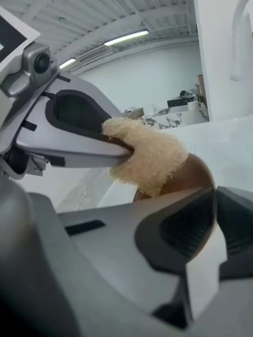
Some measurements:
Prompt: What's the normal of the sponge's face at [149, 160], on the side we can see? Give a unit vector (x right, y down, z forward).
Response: [-0.26, 0.64, -0.72]

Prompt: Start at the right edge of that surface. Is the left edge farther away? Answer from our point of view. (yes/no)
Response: Yes.

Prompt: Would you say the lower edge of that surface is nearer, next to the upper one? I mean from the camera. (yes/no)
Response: No.

